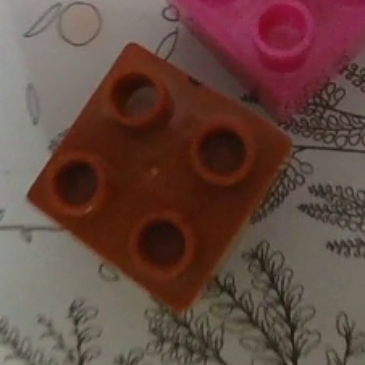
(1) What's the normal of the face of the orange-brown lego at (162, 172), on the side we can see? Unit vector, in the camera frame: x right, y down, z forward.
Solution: x=-0.16, y=-0.07, z=-0.98
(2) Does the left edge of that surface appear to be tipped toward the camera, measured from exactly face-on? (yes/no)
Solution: No.
